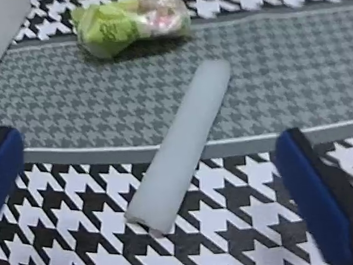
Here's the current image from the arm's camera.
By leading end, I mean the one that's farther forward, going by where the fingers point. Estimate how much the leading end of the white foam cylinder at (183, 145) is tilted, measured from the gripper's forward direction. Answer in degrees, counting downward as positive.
-30
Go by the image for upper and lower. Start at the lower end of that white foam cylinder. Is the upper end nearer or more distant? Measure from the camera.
more distant
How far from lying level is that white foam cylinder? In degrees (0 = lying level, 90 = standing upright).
0°
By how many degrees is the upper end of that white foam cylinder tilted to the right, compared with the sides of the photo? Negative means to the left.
24
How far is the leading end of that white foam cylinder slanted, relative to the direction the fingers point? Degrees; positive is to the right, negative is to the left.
27
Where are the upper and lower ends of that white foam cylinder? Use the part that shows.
(219, 58) and (143, 230)
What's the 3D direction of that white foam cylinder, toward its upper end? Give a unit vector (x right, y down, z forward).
[0.36, -0.80, 0.48]
